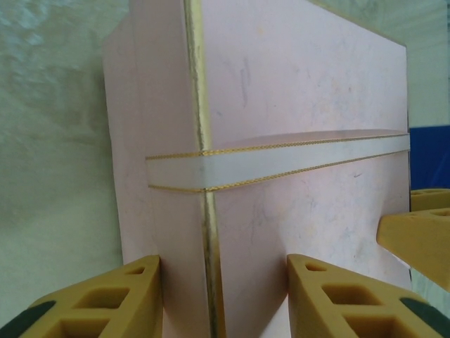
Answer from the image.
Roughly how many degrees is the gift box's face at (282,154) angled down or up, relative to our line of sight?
0 deg

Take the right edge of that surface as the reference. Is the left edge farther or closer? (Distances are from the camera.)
closer

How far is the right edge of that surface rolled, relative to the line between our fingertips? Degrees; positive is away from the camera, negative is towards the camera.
41

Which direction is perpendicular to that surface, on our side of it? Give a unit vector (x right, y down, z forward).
(0.66, 0.04, -0.75)

